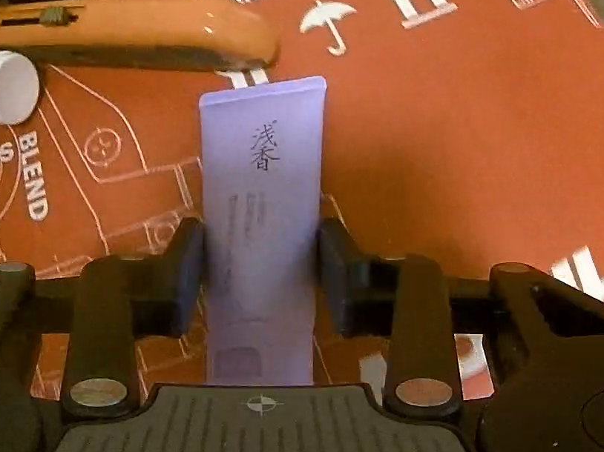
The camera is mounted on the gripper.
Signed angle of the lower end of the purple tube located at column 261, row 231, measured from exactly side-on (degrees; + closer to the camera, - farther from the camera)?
-6
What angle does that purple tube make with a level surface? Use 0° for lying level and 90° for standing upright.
18 deg
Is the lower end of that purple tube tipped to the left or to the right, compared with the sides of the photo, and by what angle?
to the left by 3 deg
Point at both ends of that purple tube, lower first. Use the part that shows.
column 252, row 387 and column 270, row 73
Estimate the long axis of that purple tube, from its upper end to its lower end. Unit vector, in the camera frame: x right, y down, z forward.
[-0.05, 1.00, 0.08]
